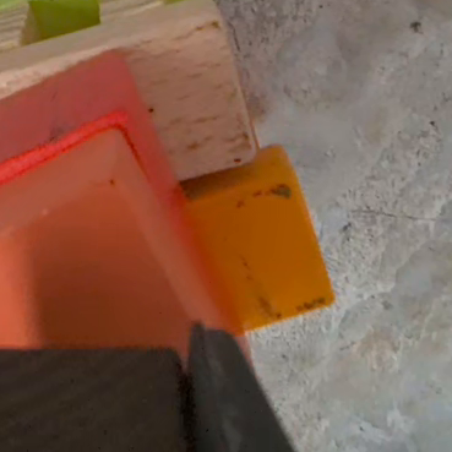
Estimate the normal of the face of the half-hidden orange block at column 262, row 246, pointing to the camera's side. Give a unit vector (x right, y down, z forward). [0.13, 0.48, -0.86]
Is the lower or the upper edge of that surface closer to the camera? the upper edge
